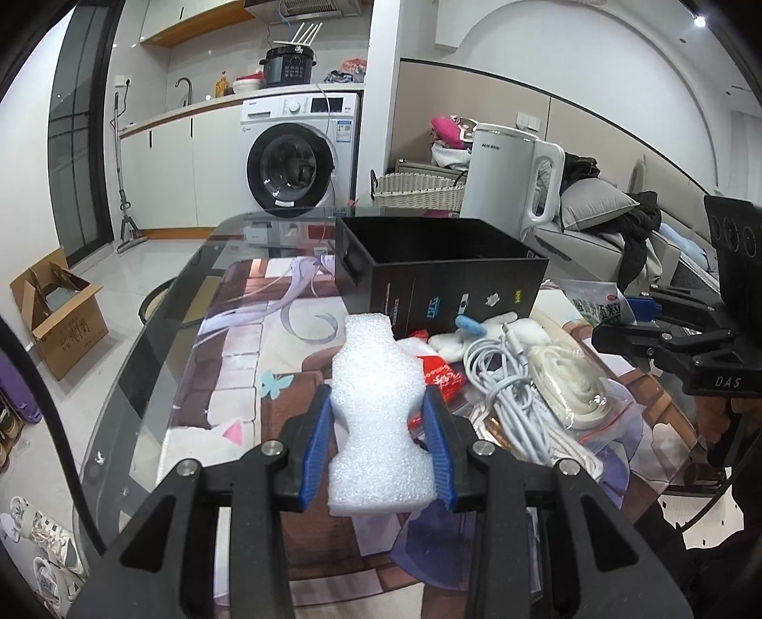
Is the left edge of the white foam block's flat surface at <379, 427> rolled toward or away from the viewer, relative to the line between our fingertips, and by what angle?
Toward by 5°.
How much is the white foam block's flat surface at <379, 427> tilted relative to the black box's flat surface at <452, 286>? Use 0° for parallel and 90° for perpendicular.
81°.
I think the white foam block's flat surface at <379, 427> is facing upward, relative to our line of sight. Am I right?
Yes.
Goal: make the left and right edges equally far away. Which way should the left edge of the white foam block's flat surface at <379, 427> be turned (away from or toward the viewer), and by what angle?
Turn it away from the viewer by 6°.
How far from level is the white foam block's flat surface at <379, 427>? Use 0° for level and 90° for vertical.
8°.
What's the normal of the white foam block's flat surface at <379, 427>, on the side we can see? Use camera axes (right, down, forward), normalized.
x=0.10, y=-0.76, z=-0.64
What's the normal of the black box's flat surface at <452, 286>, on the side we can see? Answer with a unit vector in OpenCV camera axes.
x=0.34, y=0.51, z=-0.79
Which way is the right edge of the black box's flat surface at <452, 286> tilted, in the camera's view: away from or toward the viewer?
Away.
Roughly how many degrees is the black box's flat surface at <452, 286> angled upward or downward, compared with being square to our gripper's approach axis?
Down by 19°.
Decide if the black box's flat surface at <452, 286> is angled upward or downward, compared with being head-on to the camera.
Down.
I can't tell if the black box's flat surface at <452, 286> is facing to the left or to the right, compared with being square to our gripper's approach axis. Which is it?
Right.
